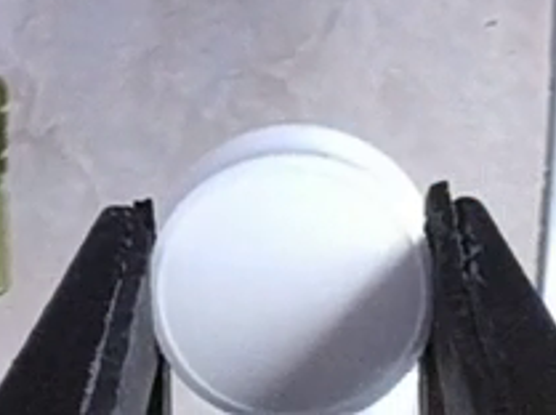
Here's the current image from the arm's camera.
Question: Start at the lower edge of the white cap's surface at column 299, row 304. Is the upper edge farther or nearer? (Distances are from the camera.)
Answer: Nearer.

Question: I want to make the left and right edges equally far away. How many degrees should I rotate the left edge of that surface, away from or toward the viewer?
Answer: 0°.

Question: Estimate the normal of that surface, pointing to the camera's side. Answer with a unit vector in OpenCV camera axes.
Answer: [-0.01, 0.15, -0.99]

